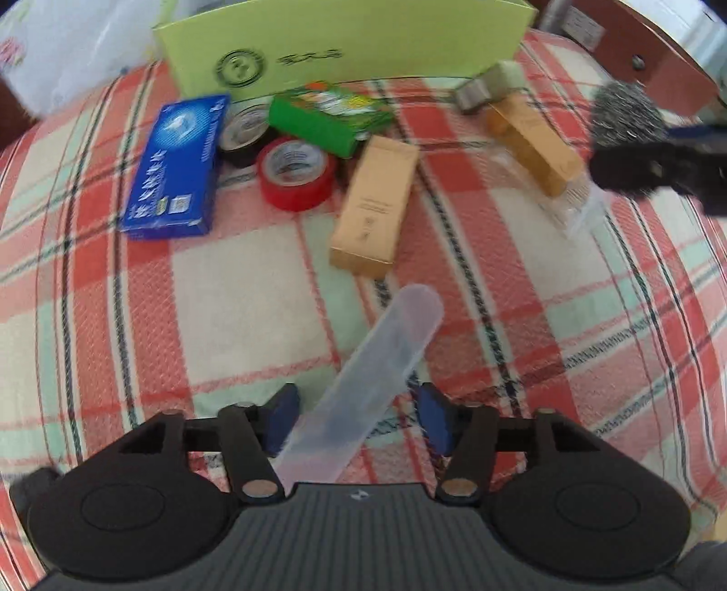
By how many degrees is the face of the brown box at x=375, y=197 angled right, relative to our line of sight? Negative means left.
8
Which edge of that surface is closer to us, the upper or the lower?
Lower.
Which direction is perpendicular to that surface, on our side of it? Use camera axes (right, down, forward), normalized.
[0.08, -0.31, -0.95]
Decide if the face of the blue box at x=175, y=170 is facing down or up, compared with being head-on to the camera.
Up.
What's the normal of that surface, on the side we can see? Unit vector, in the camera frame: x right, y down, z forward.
[0.11, -0.28, -0.95]
